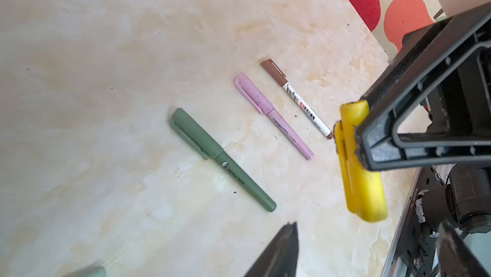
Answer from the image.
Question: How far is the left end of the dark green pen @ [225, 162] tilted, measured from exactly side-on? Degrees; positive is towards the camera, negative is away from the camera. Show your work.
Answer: Ends: left [171, 114]; right [276, 207]
Axis, right to left (right, down, forward): x=-0.72, y=-0.69, z=-0.06
Result: 4

